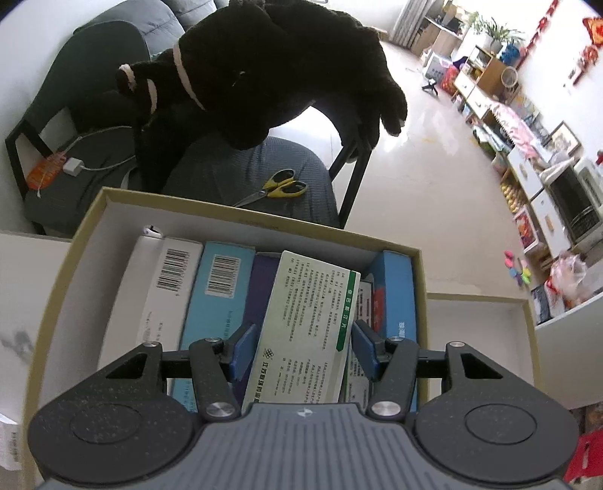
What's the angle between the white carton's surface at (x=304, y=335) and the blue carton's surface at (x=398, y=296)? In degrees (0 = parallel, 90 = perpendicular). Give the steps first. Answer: Normal (right, down, forward): x=0.13, y=-0.36, z=-0.92
Other normal: x=0.15, y=-0.51, z=-0.85
Result: 9 degrees
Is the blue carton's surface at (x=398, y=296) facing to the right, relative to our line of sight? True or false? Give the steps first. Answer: Normal (right, down, forward): x=0.15, y=-0.51, z=-0.85
Result: true
